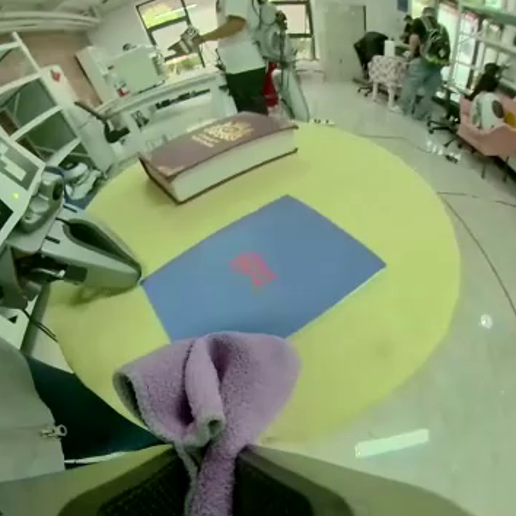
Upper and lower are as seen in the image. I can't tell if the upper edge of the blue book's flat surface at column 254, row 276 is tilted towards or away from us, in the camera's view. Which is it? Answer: Away.
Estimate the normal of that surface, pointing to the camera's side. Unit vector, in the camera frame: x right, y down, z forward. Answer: [-0.09, -0.67, -0.74]
